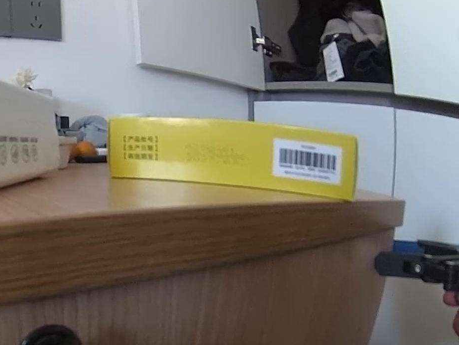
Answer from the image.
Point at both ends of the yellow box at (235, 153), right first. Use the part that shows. (358, 173) and (108, 144)
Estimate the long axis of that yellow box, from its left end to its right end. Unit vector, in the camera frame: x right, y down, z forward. x=1.00, y=0.09, z=-0.03
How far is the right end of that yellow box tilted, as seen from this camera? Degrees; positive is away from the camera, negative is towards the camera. -1
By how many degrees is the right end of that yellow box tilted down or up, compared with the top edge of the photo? Down by 7 degrees
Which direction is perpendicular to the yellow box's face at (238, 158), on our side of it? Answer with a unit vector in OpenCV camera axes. x=-0.03, y=0.04, z=-1.00
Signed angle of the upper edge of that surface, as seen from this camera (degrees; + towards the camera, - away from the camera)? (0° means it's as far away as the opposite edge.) 0
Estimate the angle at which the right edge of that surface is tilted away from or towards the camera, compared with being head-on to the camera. 0 degrees
